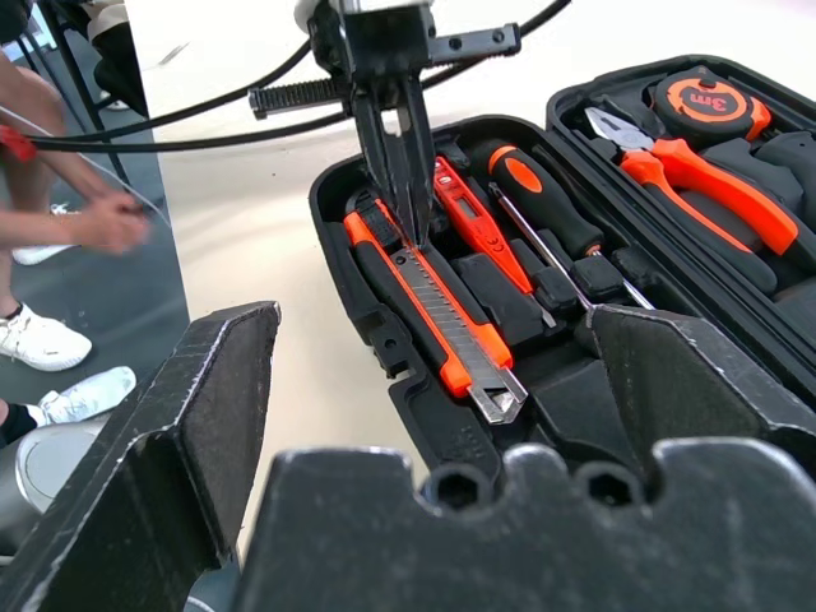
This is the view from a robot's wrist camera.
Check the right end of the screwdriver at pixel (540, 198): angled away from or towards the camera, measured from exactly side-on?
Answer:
Towards
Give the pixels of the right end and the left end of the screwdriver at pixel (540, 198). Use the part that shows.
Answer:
(600, 257) and (481, 141)
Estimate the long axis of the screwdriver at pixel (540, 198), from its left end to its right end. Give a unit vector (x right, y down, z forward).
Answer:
(0.46, 0.71, -0.54)
